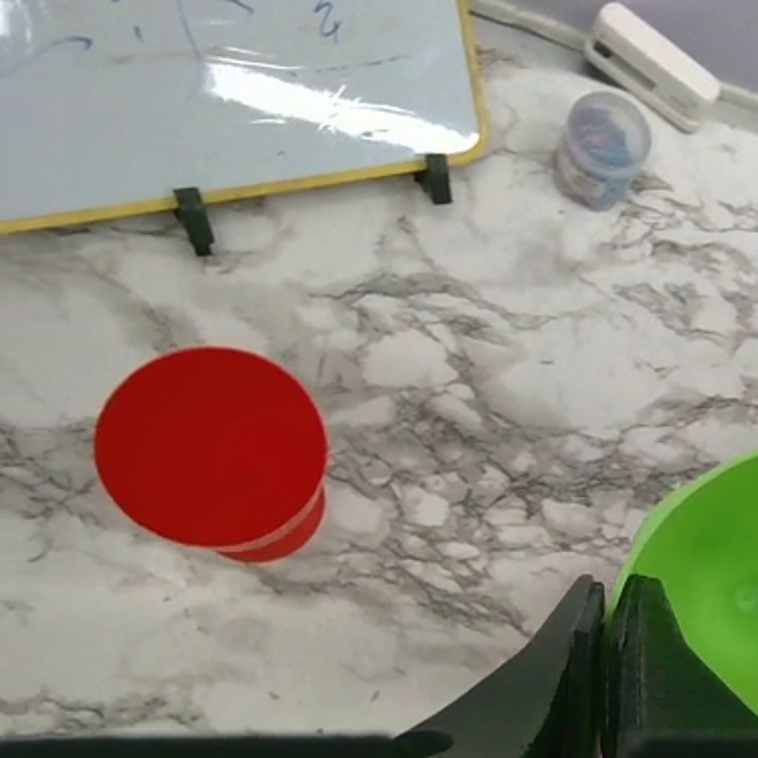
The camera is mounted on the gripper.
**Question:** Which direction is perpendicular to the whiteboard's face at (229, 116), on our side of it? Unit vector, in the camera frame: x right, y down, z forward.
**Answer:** (0.21, 0.24, -0.95)

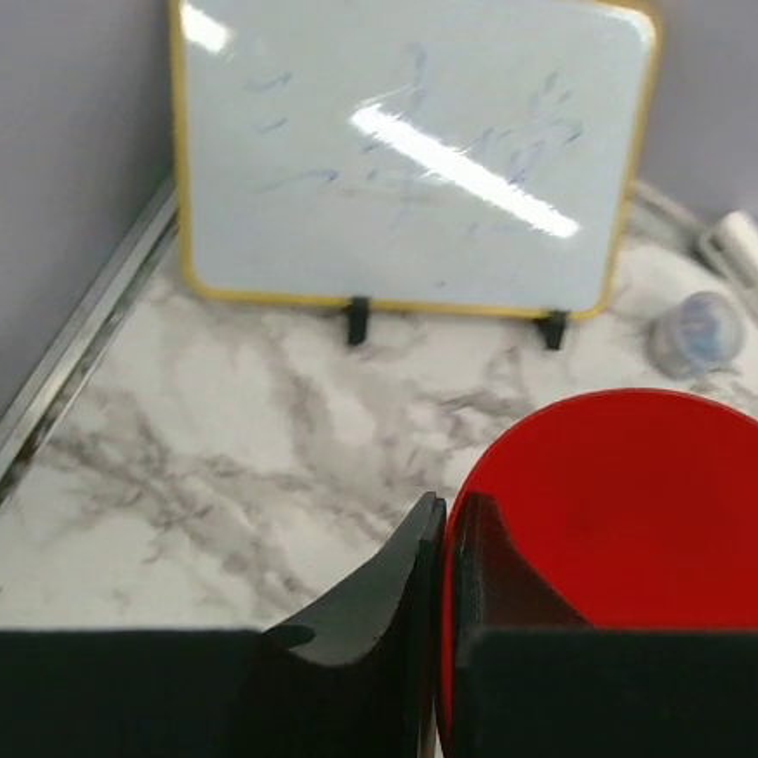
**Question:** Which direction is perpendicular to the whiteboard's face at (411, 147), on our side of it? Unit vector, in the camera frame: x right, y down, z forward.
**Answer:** (0.12, 0.35, -0.93)

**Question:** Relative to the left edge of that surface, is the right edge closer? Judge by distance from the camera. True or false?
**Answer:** False.

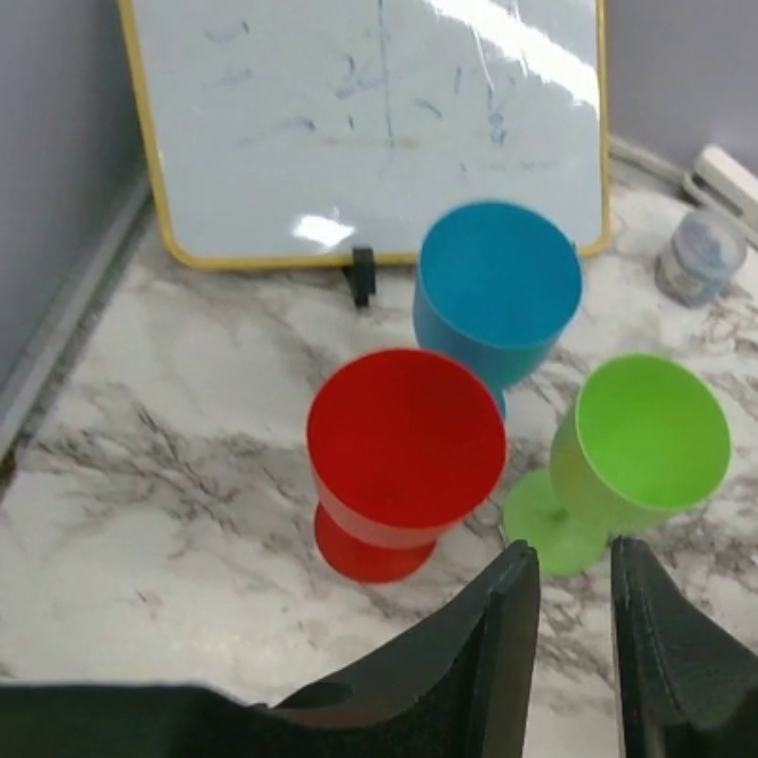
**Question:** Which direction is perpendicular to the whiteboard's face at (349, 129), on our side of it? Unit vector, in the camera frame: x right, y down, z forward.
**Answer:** (0.18, 0.12, -0.98)

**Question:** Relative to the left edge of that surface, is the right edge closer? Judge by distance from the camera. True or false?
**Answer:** False.

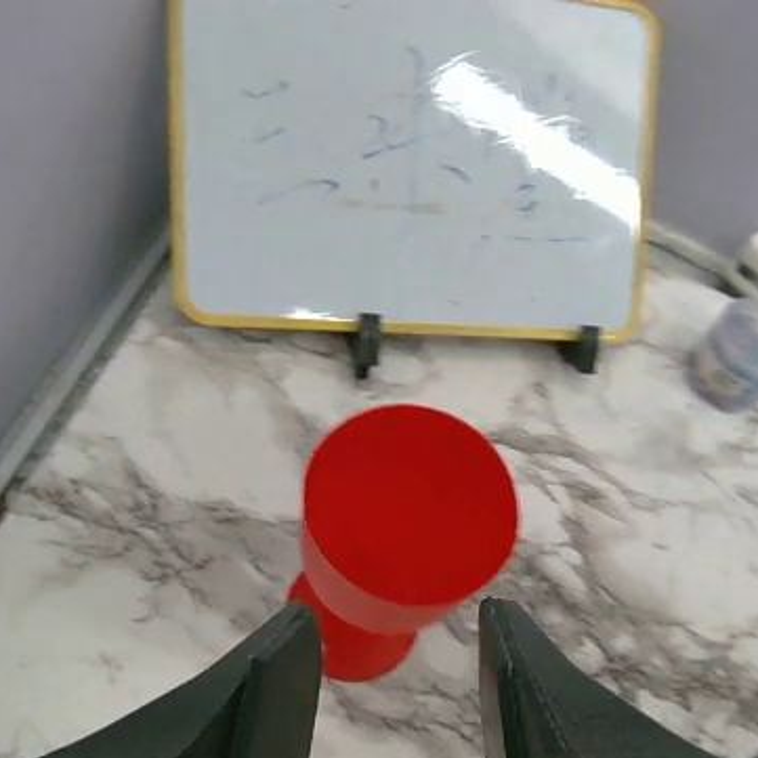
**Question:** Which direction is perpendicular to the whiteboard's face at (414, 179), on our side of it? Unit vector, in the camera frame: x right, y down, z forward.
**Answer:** (0.21, 0.01, -0.98)

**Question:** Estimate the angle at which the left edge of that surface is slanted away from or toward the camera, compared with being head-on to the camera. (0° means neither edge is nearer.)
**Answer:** 15 deg toward the camera.

